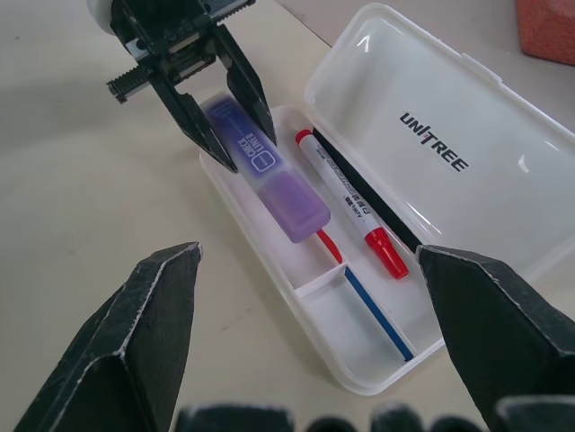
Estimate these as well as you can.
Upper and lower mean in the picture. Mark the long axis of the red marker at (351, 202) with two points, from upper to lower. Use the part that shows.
(300, 131) and (403, 276)
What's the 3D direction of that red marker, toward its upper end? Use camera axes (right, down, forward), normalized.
[-0.44, -0.76, 0.48]
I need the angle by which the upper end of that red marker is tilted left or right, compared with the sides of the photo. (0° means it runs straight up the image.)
Left by 35°.
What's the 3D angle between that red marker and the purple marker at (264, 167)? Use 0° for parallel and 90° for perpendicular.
10°.
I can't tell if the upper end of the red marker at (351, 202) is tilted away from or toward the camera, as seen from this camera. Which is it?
Away.
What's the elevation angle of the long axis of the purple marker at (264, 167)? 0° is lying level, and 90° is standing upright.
6°.
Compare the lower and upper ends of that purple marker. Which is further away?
Upper.
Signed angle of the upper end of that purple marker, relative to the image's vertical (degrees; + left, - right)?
37
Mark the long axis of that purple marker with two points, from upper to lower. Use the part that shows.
(211, 97) and (313, 233)
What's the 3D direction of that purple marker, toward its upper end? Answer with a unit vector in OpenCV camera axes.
[-0.55, -0.76, 0.35]
